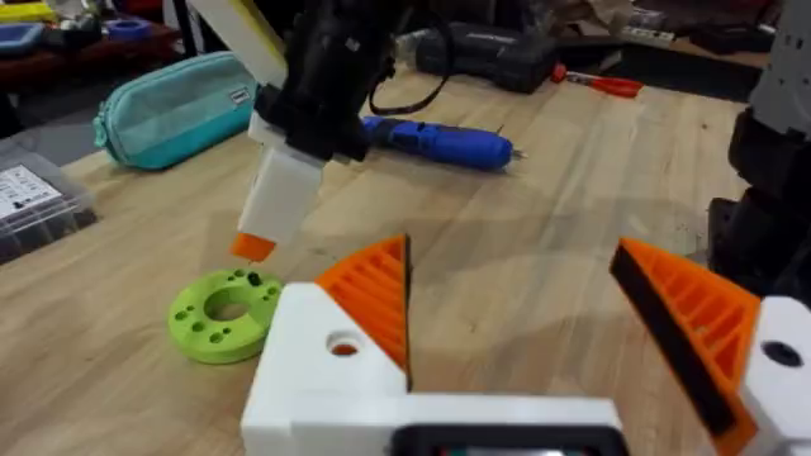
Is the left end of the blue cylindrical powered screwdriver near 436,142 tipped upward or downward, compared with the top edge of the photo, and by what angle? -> 11° up.
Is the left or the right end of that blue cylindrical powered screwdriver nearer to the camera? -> Right.
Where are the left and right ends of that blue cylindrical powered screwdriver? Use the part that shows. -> 362,127 and 511,156
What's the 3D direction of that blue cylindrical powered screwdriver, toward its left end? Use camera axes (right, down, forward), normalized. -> [-0.93, -0.24, 0.29]
